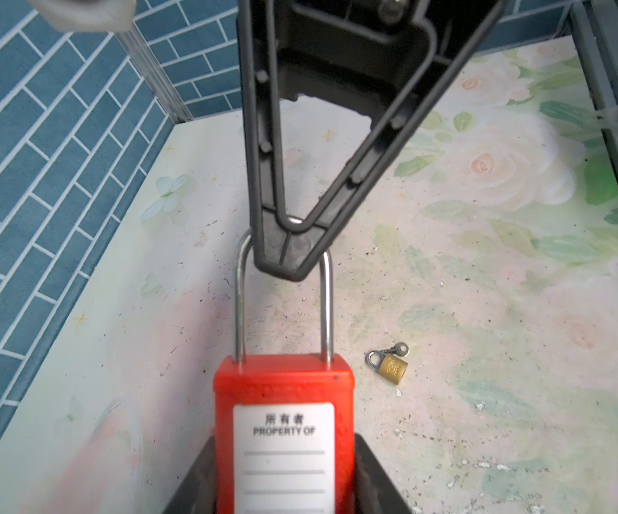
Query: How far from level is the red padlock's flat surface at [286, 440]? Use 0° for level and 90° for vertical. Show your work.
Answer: Normal (right, down, forward): [0.10, -0.11, -0.99]
Up: [-0.27, -0.54, -0.80]
Result: 35°
